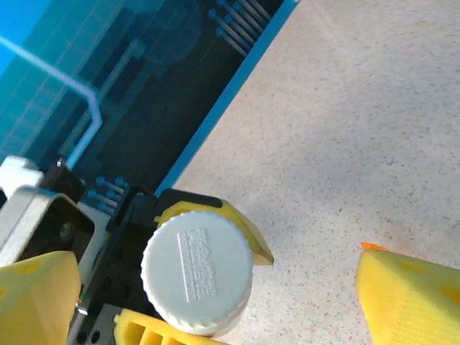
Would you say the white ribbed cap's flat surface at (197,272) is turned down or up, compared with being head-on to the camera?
Up.
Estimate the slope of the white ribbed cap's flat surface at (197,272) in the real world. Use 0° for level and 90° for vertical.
45 degrees.
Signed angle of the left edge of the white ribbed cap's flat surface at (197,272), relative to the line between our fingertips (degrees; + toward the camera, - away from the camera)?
-1
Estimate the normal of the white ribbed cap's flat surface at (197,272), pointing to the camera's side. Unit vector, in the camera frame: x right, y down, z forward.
(0.01, -0.44, -0.90)
